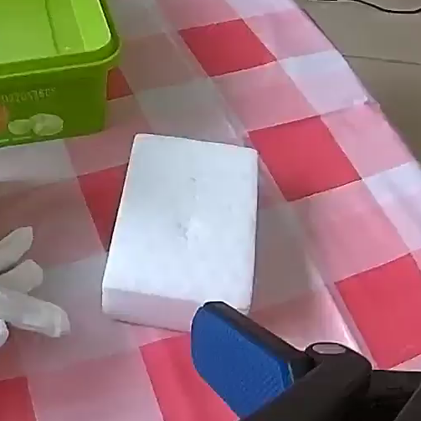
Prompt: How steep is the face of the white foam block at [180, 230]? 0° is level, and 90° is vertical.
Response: 1 degree

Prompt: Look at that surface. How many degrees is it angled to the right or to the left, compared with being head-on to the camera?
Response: To the right by 5 degrees

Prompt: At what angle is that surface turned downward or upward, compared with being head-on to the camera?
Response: Upward by 36 degrees

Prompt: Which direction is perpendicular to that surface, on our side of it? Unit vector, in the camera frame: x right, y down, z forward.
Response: (0.10, -0.61, -0.78)

